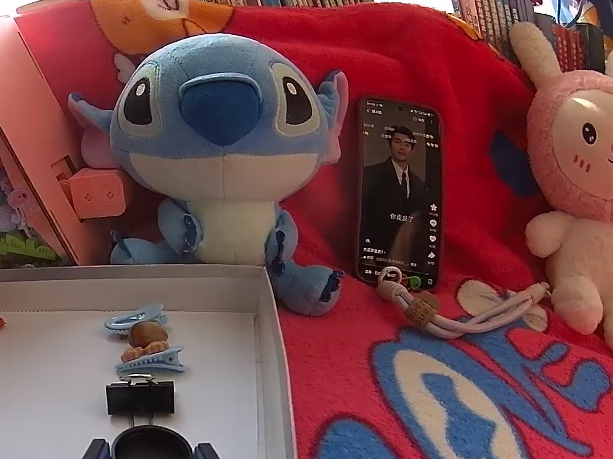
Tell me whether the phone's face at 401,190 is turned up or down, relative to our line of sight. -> up
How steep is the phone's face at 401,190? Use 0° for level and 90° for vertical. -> 63 degrees
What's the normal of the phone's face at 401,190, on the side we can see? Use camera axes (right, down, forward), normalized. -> (0.05, -0.10, -0.99)
